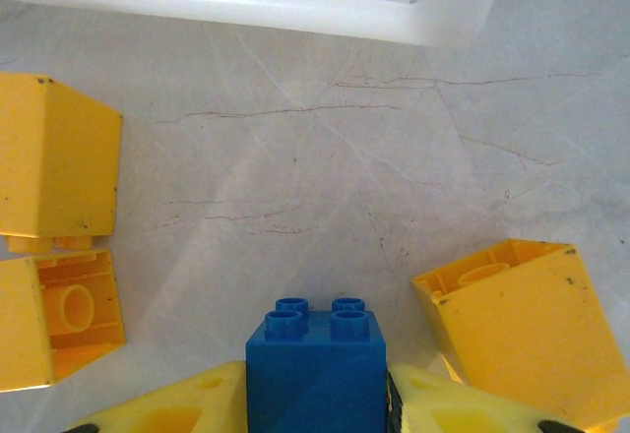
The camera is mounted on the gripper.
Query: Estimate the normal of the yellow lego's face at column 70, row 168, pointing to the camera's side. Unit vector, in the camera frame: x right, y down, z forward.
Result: x=0.99, y=0.09, z=-0.10
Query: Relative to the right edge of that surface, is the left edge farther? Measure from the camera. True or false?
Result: False
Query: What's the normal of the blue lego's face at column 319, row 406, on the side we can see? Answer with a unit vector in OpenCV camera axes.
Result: x=-0.07, y=-0.06, z=-1.00
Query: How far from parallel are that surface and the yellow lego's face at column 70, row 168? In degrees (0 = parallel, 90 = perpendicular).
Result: 89 deg
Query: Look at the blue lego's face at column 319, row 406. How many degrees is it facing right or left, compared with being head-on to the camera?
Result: 4 deg left
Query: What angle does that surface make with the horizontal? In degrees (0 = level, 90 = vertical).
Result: 2 deg
